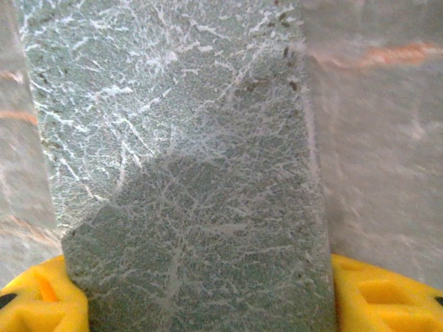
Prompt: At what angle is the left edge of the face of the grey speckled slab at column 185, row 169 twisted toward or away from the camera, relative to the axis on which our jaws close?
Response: away by 2°

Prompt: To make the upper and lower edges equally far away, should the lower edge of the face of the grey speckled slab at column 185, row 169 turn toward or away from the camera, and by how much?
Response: turn it toward the camera by 7°

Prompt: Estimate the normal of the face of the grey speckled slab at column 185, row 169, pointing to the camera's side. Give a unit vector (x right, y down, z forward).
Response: [-0.05, 0.12, -0.99]

